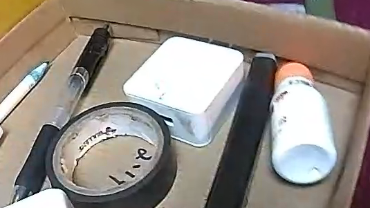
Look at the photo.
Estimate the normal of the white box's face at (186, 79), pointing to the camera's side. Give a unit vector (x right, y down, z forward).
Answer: [-0.13, -0.70, -0.70]
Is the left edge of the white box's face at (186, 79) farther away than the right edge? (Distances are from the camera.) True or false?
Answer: True.
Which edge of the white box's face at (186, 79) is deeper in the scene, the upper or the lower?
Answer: Upper.
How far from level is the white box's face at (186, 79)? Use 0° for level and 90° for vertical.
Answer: 1 degree.
